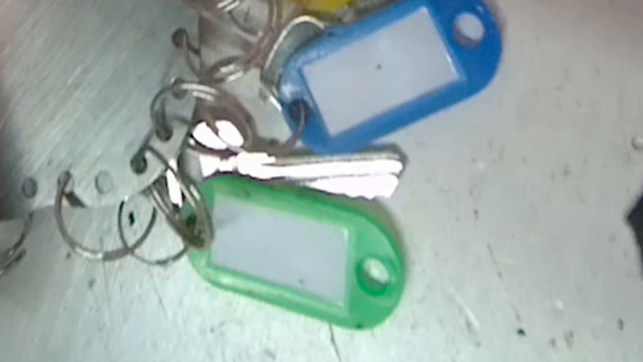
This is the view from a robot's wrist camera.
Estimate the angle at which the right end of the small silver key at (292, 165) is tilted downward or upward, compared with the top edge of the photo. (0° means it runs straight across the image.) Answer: down by 11 deg
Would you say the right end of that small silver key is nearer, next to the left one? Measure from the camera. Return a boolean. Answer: true
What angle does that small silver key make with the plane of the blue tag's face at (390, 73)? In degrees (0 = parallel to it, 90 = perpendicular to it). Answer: 2 deg
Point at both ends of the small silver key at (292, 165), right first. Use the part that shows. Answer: (403, 187) and (183, 144)
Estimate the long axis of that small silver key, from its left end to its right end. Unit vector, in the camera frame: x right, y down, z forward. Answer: (0.96, 0.14, -0.26)
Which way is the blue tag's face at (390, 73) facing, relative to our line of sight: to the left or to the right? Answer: left
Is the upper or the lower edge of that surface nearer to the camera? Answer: upper
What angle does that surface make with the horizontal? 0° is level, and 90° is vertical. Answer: 4 deg
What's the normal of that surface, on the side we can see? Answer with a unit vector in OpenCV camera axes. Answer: (-0.26, 0.31, -0.91)
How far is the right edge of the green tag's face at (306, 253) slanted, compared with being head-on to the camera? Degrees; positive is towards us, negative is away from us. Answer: 20
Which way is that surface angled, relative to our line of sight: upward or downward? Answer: down
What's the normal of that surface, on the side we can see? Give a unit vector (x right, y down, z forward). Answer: (-0.30, 0.25, -0.92)
